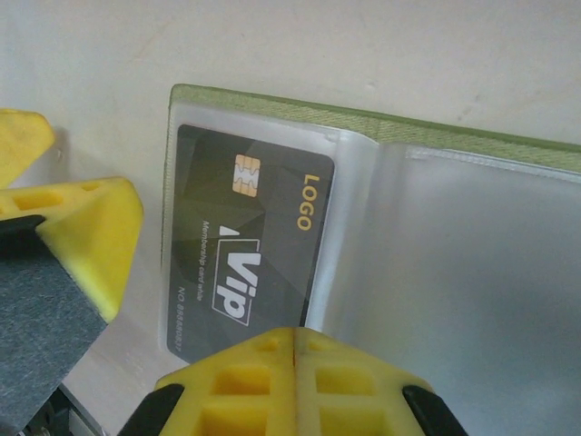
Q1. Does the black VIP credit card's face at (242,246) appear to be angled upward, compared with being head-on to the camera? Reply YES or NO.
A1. NO

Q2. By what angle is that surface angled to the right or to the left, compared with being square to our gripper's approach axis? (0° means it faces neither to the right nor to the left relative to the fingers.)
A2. 32 degrees left

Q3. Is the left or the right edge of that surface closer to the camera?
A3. right

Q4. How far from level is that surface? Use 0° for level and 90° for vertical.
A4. 3 degrees

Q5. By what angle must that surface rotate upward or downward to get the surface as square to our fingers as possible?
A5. turn it 17 degrees down

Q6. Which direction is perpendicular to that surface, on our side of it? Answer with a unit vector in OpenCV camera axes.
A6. x=-0.52, y=0.15, z=-0.84

